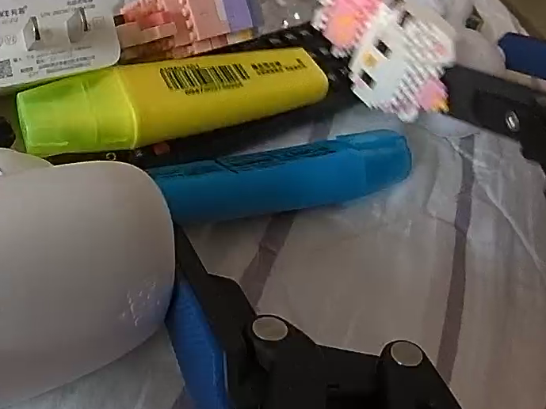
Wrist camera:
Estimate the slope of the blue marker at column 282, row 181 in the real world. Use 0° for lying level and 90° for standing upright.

2 deg

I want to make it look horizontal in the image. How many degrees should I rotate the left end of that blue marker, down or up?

Turn it up by 11 deg

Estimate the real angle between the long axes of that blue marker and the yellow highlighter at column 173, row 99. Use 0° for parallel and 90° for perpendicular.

8 deg

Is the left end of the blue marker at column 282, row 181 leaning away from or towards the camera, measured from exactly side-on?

Towards

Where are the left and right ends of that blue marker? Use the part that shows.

column 151, row 202 and column 410, row 153

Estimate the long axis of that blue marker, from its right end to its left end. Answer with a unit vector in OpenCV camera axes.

(-0.84, 0.15, -0.52)

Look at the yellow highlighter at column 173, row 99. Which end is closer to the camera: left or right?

Left

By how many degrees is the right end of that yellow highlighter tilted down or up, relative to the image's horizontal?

Up by 10 deg

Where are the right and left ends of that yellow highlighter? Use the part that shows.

column 326, row 70 and column 19, row 127

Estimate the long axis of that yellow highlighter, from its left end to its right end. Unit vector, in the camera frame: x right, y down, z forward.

(0.77, -0.24, 0.59)

